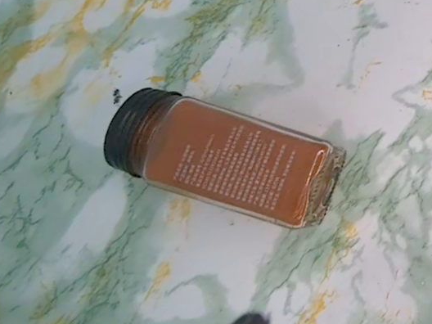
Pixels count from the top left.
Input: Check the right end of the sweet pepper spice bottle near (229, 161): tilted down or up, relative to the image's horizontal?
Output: Down
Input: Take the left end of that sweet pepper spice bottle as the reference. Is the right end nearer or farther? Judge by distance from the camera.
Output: Nearer
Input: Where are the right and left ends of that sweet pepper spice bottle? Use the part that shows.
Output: (330, 198) and (112, 118)
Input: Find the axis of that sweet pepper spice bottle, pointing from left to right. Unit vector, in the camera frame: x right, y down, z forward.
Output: x=0.84, y=0.36, z=-0.41
